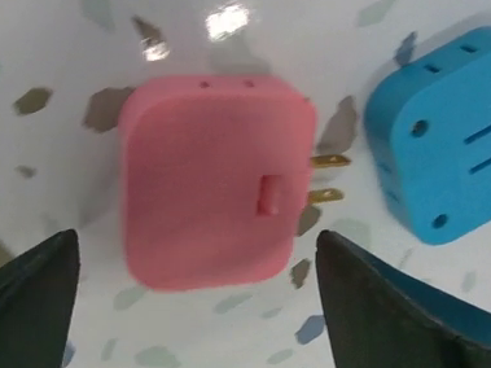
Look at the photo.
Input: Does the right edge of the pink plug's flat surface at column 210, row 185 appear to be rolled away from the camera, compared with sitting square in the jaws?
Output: yes
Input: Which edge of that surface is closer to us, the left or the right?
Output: the left edge
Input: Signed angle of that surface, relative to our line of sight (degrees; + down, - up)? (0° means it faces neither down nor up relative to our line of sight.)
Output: 29
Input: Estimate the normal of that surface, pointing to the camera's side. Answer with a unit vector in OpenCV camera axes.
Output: (0.30, 0.47, -0.83)
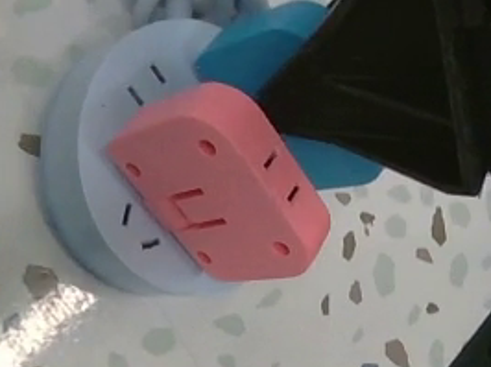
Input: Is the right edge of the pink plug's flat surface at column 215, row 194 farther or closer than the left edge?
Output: closer
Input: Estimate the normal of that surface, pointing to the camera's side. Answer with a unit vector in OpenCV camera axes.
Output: (-0.47, 0.67, -0.58)
